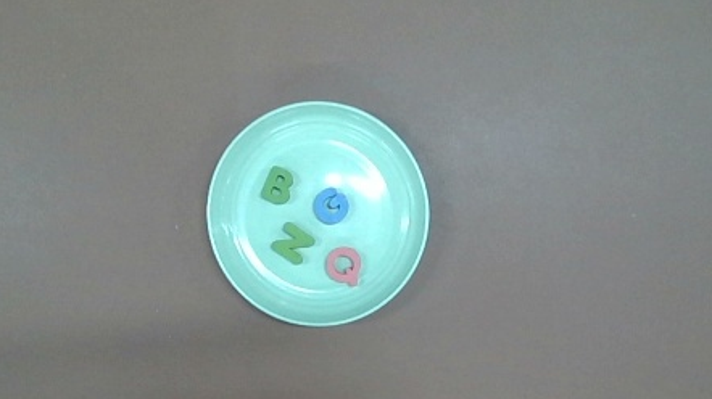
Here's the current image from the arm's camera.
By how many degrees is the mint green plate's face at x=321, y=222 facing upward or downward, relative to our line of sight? up by 1 deg
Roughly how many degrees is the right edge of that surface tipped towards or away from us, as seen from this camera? towards by 3 deg
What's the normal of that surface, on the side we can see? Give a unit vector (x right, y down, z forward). (0.00, -0.05, -1.00)
